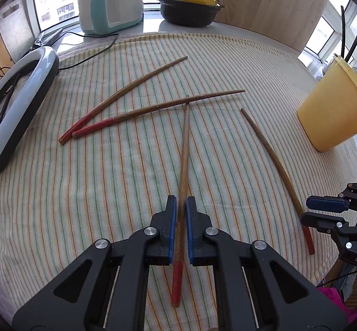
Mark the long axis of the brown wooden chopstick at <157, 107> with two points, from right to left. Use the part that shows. <245, 90> and <72, 136>
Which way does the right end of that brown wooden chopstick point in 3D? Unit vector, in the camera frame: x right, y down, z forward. [0.90, -0.35, 0.27]
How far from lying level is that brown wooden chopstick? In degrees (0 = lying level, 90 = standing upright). 0°
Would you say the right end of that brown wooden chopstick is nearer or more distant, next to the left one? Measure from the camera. More distant
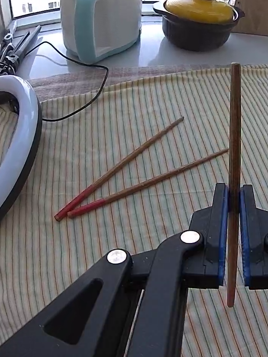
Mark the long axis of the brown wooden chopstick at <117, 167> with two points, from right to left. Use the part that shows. <183, 116> and <55, 219>
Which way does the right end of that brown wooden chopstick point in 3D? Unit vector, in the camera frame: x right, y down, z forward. [0.74, -0.61, 0.28]
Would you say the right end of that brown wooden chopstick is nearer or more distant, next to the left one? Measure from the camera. More distant
